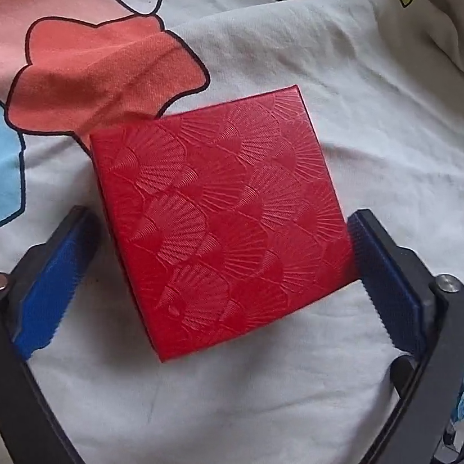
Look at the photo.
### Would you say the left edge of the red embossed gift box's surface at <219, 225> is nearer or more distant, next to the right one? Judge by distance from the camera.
Nearer

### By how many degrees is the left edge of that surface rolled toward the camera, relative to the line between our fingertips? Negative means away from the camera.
13

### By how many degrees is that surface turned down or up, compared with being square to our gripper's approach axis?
Up by 35 degrees

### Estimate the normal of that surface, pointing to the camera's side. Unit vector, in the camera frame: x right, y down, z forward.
x=0.26, y=-0.02, z=-0.96

